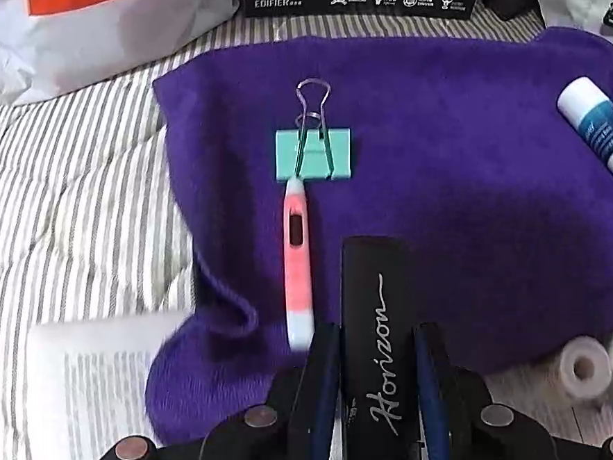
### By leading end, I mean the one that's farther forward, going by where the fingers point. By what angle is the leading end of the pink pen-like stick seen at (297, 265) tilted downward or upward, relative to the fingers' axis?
up by 43 deg

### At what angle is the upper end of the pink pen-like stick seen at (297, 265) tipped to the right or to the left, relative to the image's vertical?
left by 3 deg

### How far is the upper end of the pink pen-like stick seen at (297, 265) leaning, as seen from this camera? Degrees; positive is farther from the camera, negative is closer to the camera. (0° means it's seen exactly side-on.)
28

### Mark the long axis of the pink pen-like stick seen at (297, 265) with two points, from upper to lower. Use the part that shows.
(294, 180) and (301, 351)

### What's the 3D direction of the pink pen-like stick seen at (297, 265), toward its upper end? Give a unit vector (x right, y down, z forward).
(-0.04, -0.85, 0.52)

